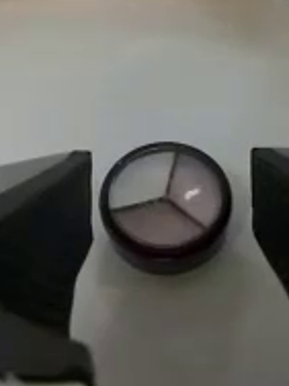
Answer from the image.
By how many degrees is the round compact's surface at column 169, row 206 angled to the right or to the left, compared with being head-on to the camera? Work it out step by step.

Normal (right, down, forward): x=-0.07, y=-0.47, z=-0.88
Result: 1° left

